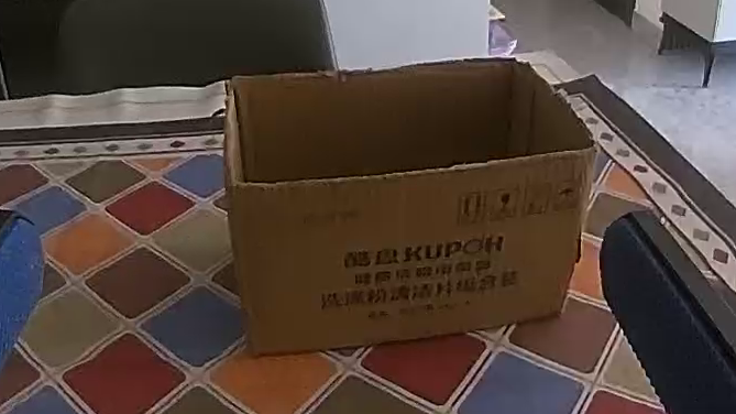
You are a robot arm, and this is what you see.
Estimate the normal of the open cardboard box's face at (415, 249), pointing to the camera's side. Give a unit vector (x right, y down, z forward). x=0.15, y=0.60, z=-0.79
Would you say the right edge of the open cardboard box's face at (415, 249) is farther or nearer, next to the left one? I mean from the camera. Farther
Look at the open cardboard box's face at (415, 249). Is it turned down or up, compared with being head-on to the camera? Down
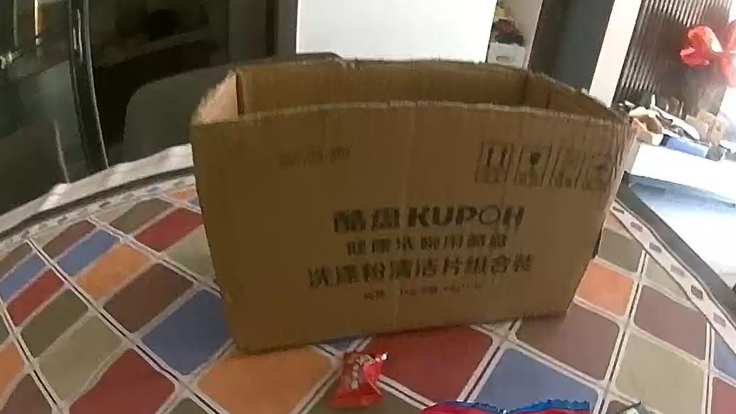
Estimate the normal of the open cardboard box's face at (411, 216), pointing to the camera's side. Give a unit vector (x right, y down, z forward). x=0.12, y=0.48, z=-0.87
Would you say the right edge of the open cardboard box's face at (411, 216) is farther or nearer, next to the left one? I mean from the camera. Farther
